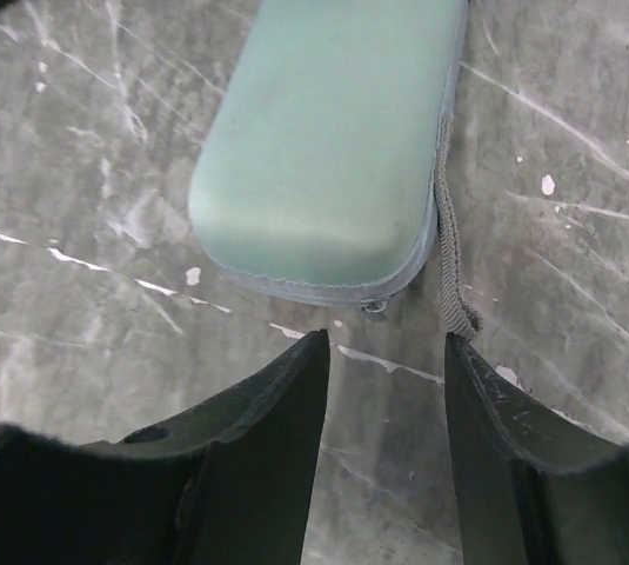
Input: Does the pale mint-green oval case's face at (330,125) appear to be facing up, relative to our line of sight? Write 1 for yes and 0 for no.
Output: 1
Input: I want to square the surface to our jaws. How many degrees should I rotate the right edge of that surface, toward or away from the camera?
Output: 0 deg
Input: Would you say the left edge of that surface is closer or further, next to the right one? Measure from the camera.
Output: further
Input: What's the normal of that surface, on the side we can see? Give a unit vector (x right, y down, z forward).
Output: x=-0.17, y=-0.32, z=-0.93
